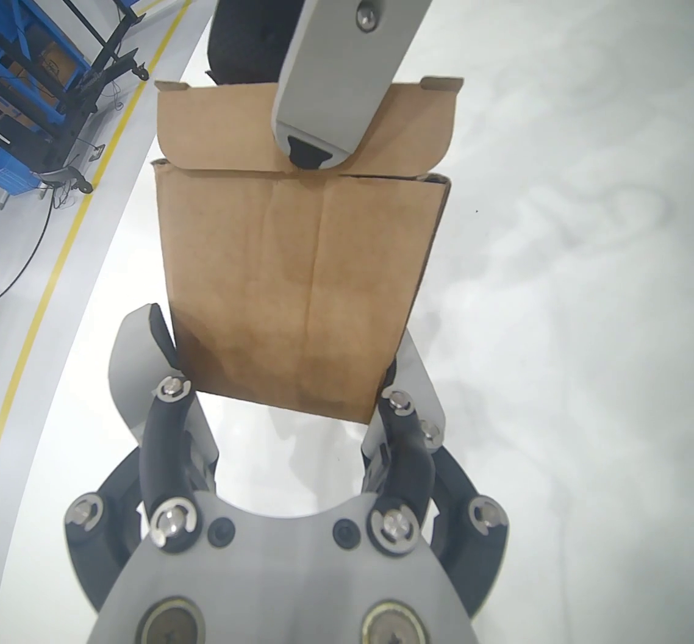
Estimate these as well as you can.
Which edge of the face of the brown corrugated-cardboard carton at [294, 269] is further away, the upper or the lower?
The lower edge.
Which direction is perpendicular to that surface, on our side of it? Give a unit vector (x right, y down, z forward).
[-0.01, 0.40, -0.92]
